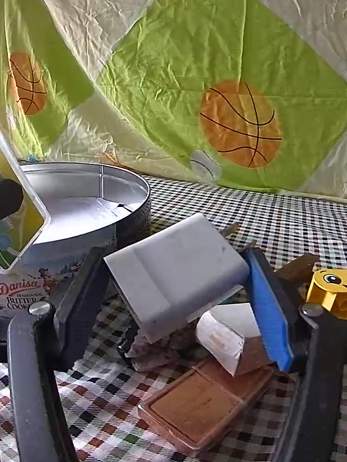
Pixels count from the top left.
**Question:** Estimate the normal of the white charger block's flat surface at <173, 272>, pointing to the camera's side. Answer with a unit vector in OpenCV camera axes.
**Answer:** [0.03, -0.58, -0.82]

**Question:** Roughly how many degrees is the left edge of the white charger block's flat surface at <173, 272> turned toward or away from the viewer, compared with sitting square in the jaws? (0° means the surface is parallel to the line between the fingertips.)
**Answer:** 1° toward

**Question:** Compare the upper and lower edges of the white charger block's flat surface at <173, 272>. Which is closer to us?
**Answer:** Lower

